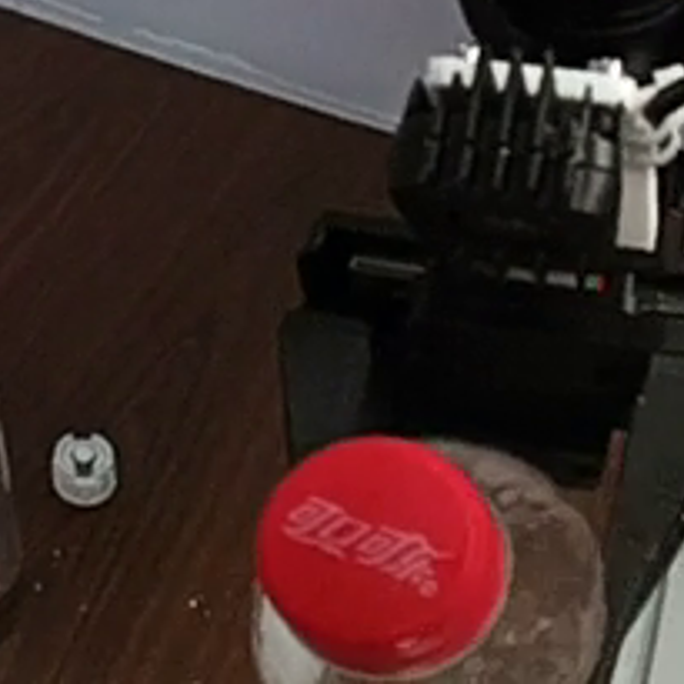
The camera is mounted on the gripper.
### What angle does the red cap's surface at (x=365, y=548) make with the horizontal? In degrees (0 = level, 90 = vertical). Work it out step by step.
Normal (right, down, forward): [-0.15, -0.33, -0.93]
Up: [0.12, -0.67, -0.73]
Result: 28°

